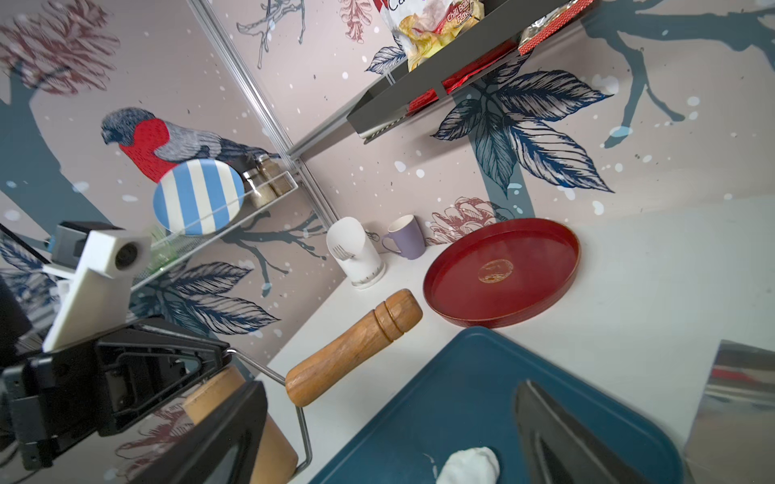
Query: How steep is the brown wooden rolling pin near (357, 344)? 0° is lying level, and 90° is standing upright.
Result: 6 degrees
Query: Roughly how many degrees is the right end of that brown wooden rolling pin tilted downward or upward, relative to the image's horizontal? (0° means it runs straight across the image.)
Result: Up by 36 degrees
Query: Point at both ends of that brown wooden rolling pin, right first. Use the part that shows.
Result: (416, 301) and (288, 394)
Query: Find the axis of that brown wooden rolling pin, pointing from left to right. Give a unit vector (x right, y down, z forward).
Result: x=0.82, y=-0.57, z=-0.05
